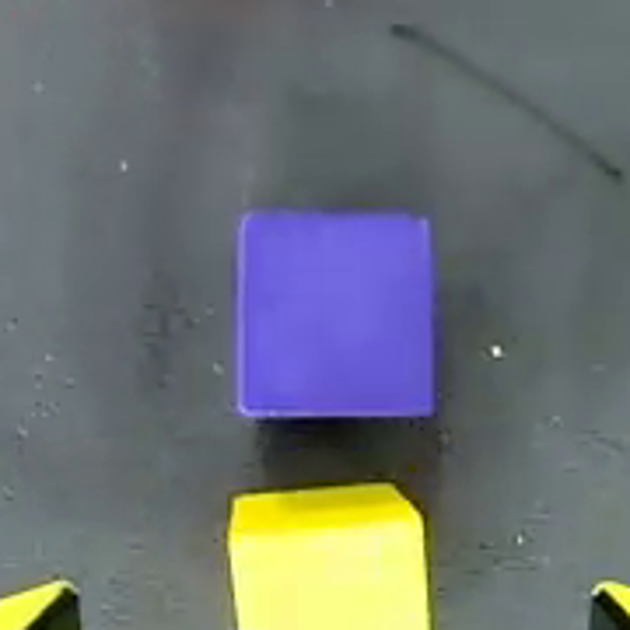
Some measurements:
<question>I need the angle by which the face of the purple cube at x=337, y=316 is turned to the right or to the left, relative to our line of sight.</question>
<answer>Right by 5°</answer>
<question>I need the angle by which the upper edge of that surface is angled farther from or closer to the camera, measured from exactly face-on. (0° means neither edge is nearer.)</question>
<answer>Farther by 1°</answer>
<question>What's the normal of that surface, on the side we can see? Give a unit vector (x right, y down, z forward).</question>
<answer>x=0.05, y=-0.02, z=-1.00</answer>
